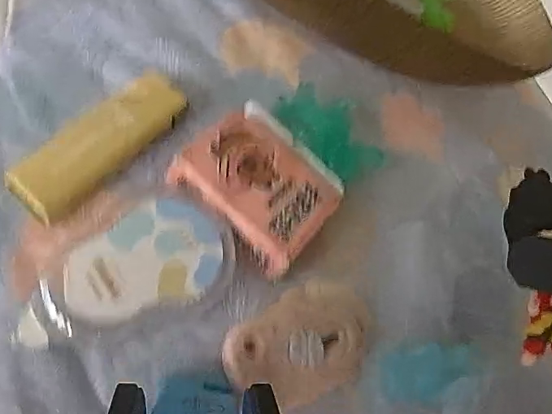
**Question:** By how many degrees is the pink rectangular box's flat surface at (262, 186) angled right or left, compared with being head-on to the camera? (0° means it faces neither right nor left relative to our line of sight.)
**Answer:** Right by 27°.

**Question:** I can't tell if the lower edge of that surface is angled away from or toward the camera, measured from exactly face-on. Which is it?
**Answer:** Toward.

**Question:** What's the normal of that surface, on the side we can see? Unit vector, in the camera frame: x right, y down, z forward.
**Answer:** x=0.43, y=-0.46, z=-0.78

